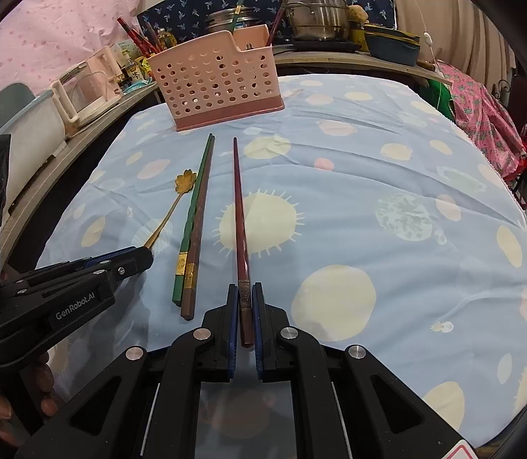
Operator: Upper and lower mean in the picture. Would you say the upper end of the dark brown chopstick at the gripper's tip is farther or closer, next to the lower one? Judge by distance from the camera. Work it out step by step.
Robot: Ends: upper x=235, y=137; lower x=248, y=347
Axis, lower to upper (right, down, forward): x=-0.12, y=-0.74, z=0.67
Result: Farther
